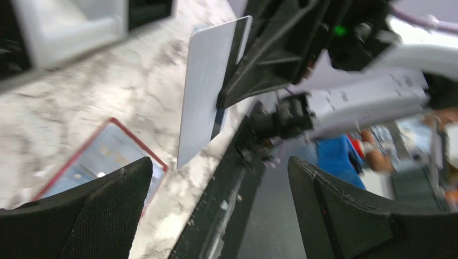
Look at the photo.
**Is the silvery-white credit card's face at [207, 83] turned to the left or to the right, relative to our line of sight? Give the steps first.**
Normal (right, down, forward): (0.84, 0.45, -0.30)
Result: right

